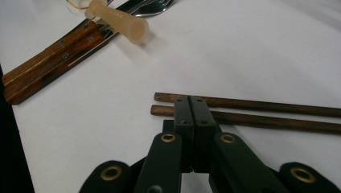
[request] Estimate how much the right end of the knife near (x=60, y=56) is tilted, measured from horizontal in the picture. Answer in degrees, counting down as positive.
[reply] -35
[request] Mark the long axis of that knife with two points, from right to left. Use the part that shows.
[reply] (x=109, y=22) and (x=1, y=97)
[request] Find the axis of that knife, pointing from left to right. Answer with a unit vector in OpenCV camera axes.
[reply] x=0.75, y=-0.64, z=0.16
